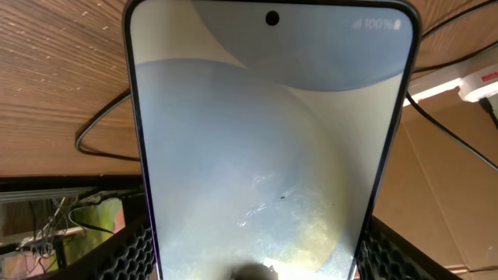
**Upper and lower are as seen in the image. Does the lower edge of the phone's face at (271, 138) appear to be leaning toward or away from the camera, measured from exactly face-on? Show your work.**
Normal (right, down, forward): [-0.10, 0.38, -0.92]
Result: away from the camera

